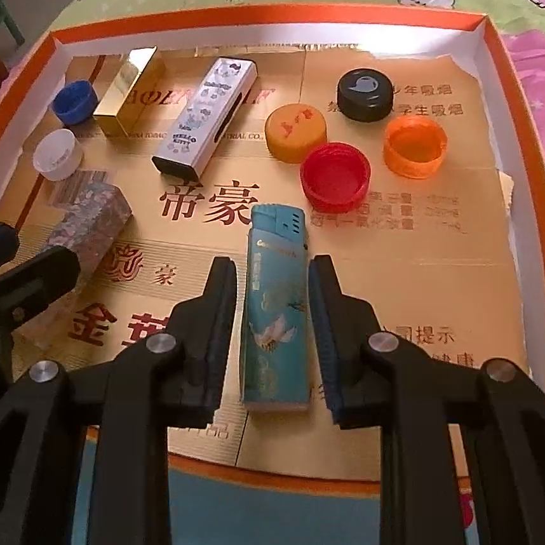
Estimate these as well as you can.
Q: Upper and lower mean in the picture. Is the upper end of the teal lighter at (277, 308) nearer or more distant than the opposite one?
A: more distant
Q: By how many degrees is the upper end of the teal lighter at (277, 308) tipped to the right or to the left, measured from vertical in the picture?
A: 1 degree right
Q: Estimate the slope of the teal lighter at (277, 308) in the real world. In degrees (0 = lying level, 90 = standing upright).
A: 6 degrees
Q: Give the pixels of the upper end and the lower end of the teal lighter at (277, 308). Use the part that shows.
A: (279, 204) and (274, 410)
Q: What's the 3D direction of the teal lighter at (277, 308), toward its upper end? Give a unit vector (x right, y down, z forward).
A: x=0.03, y=-0.90, z=0.43
